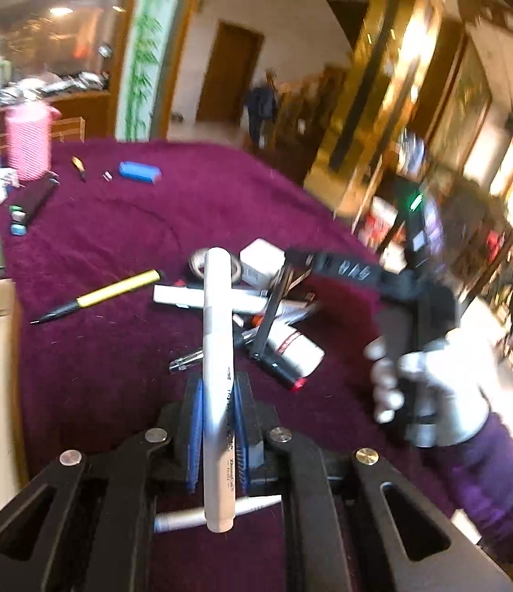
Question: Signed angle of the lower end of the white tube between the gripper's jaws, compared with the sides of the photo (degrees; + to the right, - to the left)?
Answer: 0

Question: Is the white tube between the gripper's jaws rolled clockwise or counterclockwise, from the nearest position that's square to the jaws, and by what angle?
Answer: 0 degrees

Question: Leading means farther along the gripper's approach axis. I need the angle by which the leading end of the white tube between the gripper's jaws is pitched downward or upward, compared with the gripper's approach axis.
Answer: Up by 54 degrees

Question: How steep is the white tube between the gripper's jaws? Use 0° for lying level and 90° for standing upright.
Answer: 22 degrees

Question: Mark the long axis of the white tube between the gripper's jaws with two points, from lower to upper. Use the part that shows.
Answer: (218, 532) and (218, 247)

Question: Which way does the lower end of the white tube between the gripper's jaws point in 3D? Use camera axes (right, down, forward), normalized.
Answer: [0.05, 0.92, -0.39]

